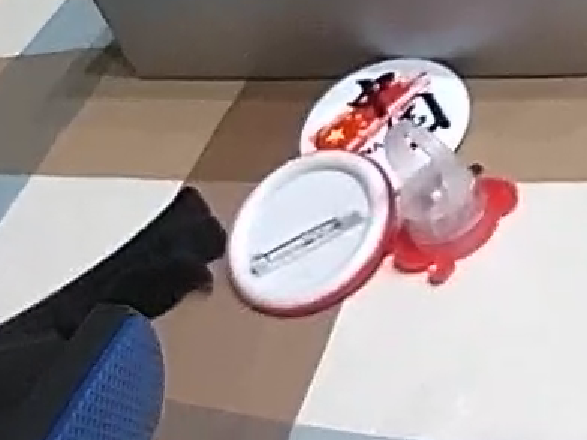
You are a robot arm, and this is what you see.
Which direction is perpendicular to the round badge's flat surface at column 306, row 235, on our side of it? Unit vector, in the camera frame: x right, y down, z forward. (-0.47, -0.54, -0.69)
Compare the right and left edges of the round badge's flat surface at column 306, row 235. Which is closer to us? Right
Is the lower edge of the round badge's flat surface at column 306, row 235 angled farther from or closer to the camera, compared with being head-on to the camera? Closer
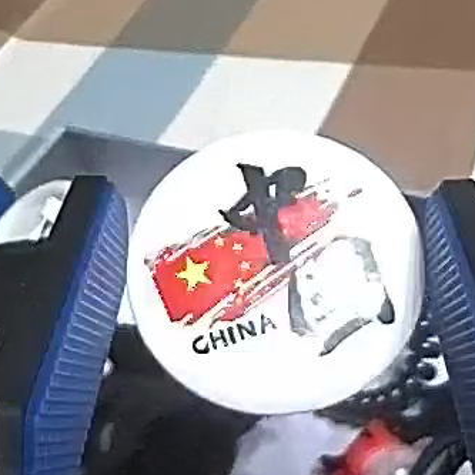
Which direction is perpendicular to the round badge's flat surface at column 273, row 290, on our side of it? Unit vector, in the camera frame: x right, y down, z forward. (-0.03, -0.30, -0.95)
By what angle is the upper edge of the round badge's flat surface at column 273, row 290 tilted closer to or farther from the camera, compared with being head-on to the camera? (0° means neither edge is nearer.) Farther by 14 deg
